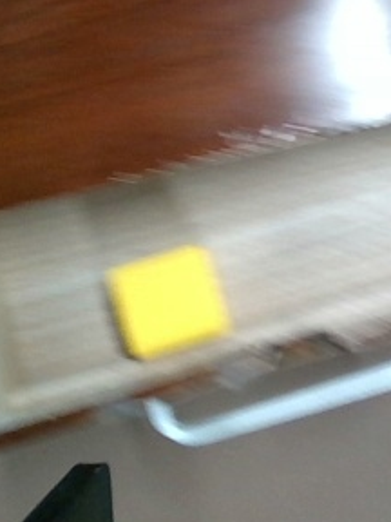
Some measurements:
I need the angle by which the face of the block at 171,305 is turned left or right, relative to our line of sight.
left by 6°

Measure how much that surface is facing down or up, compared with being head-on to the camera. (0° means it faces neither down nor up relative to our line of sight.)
up by 5°

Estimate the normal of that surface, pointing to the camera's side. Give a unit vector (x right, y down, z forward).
(-0.08, -0.14, -0.99)

